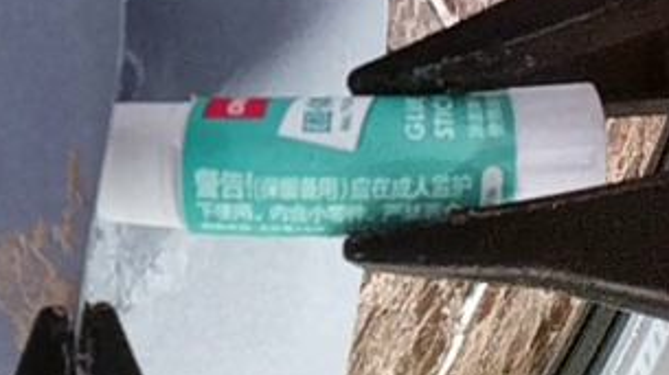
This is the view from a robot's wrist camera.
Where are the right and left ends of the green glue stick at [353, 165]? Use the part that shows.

[605, 134] and [99, 177]

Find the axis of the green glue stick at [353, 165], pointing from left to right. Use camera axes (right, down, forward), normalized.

x=0.99, y=-0.05, z=-0.12

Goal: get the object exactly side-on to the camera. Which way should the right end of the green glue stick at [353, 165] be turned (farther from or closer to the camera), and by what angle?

turn it farther from the camera by 6 degrees

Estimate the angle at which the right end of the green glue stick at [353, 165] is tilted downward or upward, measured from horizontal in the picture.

up by 5 degrees

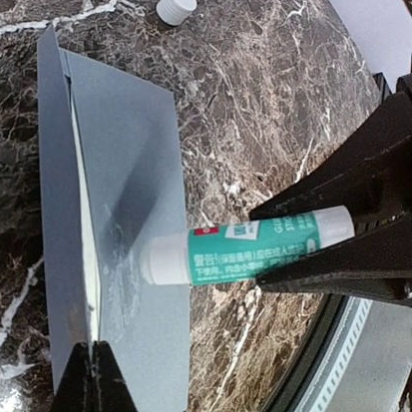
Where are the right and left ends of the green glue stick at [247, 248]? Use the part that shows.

[351, 219] and [141, 271]

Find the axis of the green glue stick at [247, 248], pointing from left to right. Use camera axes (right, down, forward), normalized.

x=0.97, y=-0.24, z=-0.10

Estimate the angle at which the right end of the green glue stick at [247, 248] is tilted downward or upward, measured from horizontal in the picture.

up by 14 degrees

